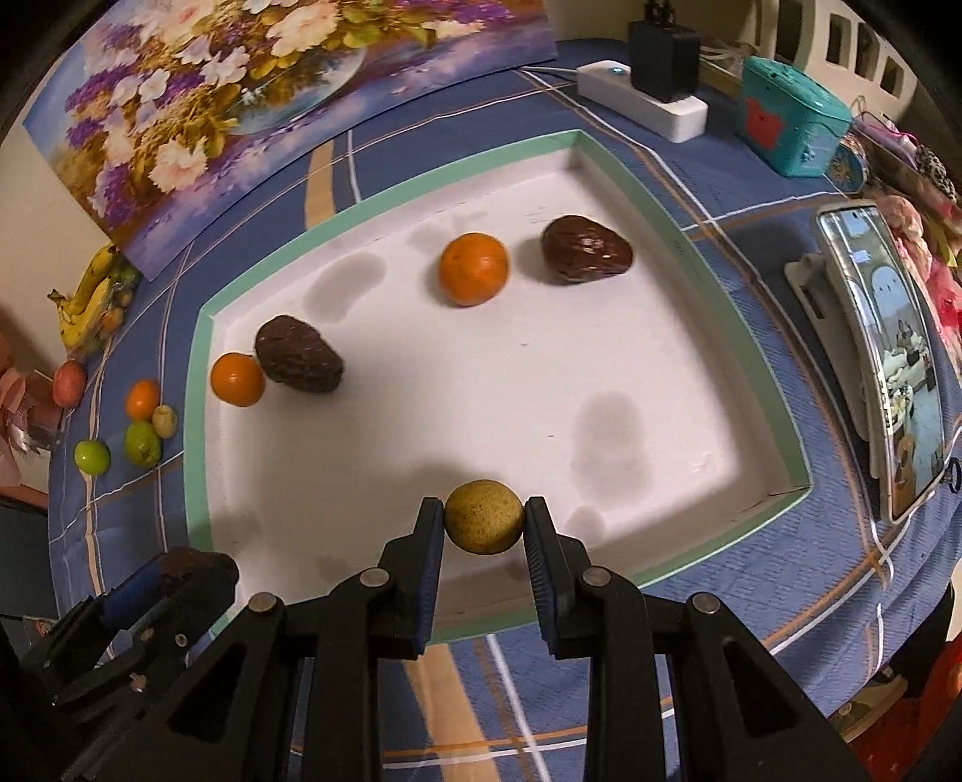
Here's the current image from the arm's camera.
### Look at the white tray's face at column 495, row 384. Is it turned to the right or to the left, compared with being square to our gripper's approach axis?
left

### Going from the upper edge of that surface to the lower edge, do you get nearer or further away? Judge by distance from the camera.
nearer

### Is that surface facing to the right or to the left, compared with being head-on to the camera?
left

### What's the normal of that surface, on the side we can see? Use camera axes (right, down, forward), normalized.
x=-0.22, y=-0.33, z=-0.92

